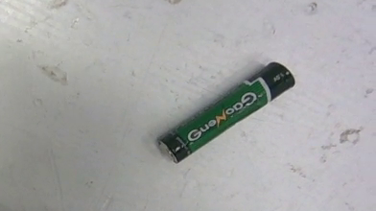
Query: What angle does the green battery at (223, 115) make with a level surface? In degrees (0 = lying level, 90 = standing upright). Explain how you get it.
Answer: Ends: right (289, 70); left (165, 154)
Axis, left to right (right, down, forward): [0.77, -0.58, 0.28]
Up: [0.42, 0.13, -0.90]
Result: 0°
